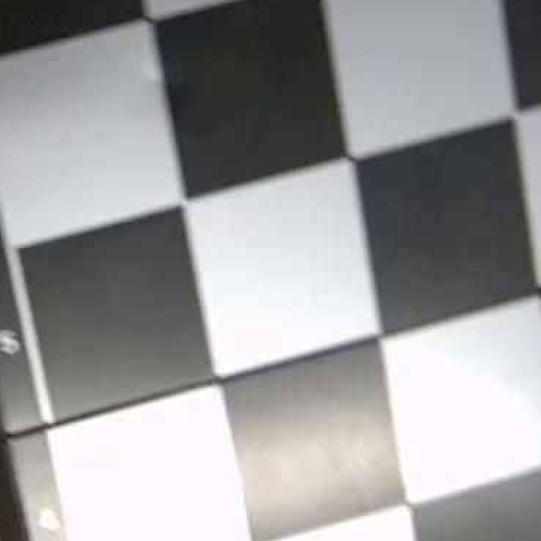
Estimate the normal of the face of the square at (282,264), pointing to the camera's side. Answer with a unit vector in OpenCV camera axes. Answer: (0.36, 0.28, -0.89)
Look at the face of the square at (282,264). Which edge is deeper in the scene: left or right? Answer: Right
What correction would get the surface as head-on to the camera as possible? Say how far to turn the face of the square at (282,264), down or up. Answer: Turn it 17° up
